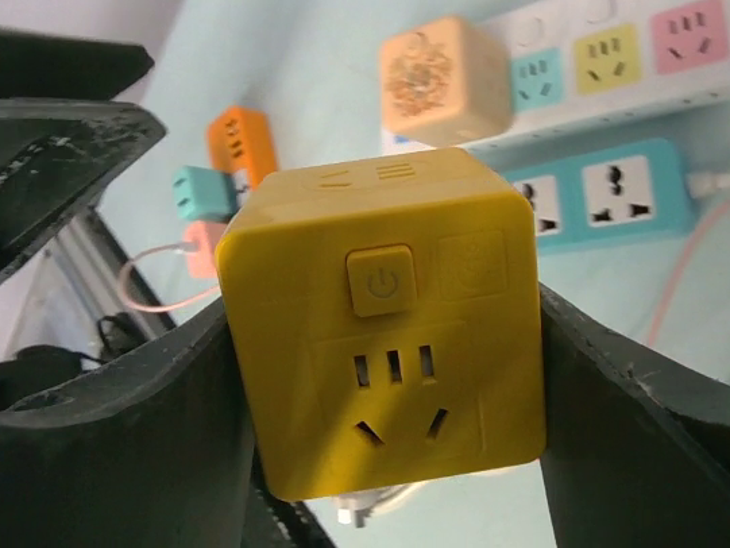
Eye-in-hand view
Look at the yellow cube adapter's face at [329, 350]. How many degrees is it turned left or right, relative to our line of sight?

3 deg left

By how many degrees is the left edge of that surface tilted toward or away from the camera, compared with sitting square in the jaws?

4 deg toward

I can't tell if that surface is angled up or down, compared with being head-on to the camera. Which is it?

Down

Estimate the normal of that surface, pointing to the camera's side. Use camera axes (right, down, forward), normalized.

[0.01, 0.34, -0.94]

